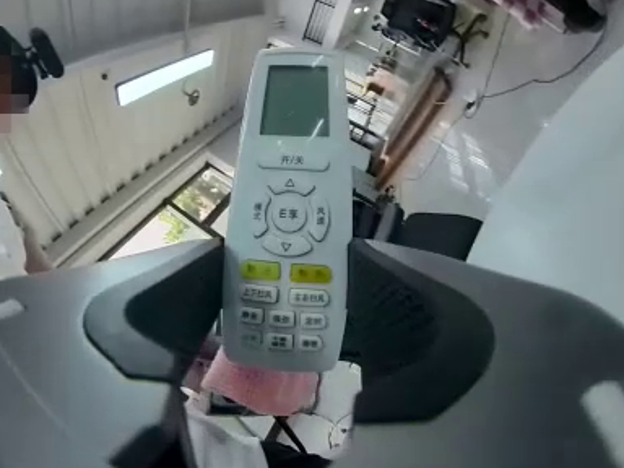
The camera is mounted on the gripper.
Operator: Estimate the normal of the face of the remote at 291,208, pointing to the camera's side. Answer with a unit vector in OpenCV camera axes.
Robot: [0.04, 0.06, -1.00]
